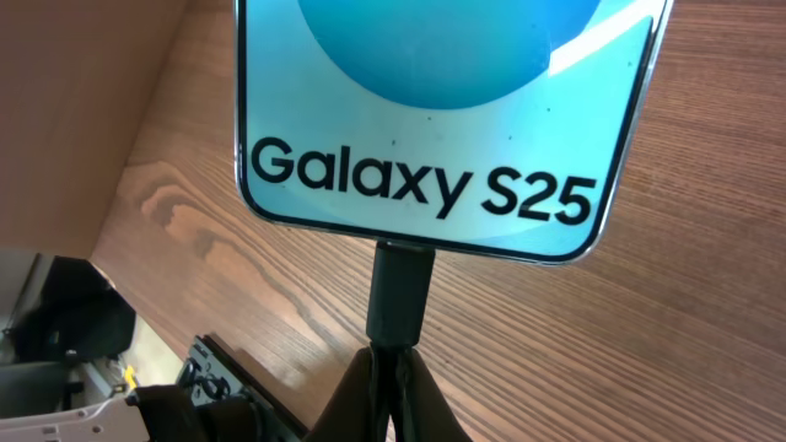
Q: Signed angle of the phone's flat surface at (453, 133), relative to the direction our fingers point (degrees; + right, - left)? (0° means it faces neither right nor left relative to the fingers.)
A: -4
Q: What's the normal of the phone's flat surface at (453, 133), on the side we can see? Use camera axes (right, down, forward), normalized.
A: x=-0.06, y=0.30, z=-0.95
